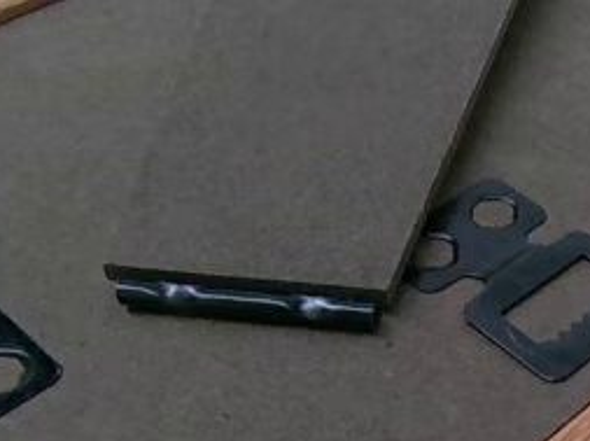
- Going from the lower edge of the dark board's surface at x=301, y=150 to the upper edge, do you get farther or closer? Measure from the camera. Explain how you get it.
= Normal (right, down, forward): (-0.14, -0.77, -0.62)
Result: Farther
